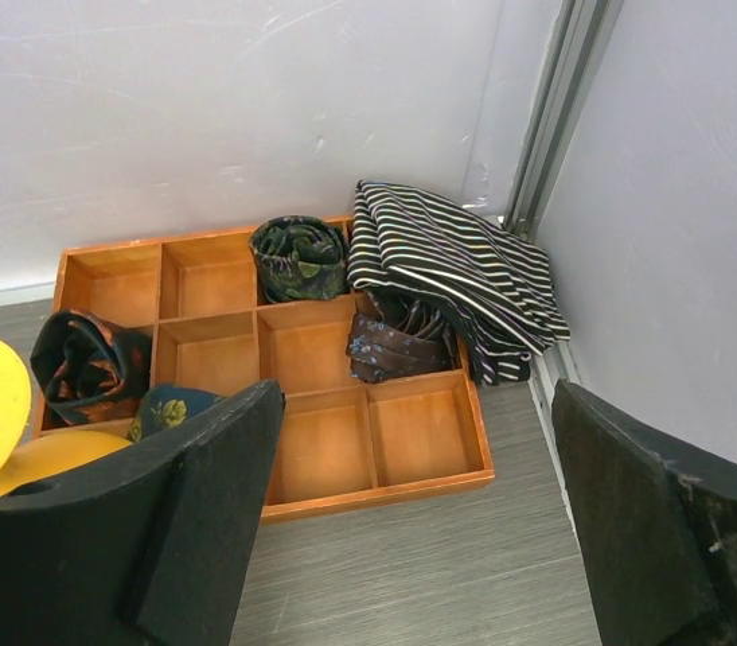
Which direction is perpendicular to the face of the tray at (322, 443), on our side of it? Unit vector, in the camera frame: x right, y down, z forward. [-0.07, -0.45, -0.89]
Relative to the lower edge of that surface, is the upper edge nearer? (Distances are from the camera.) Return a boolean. false
